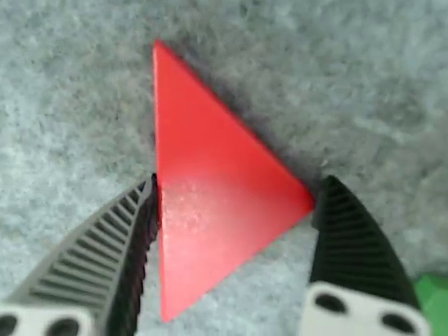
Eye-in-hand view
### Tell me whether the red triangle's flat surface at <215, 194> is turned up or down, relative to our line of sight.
Down.

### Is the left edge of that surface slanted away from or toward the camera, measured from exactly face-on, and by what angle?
Toward by 3°.

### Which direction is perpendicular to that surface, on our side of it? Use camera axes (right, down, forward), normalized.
[0.08, 0.40, -0.92]

